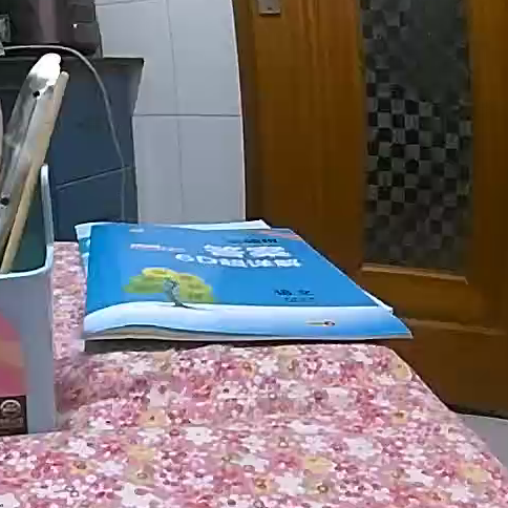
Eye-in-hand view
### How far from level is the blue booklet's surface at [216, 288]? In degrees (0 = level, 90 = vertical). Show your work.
Normal (right, down, forward): [0.09, -0.97, -0.22]
Up: [0.03, -0.96, -0.26]
Result: 4°

